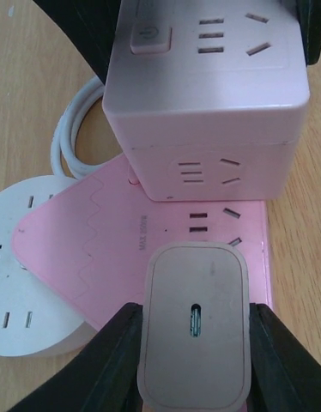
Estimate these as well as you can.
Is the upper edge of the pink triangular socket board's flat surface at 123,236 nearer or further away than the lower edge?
further away
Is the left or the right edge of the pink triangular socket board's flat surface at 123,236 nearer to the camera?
right
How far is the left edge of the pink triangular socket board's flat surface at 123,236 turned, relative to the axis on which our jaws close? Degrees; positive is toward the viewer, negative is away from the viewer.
-10
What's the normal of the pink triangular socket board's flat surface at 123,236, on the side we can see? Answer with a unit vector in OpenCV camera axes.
(-0.27, -0.37, -0.89)
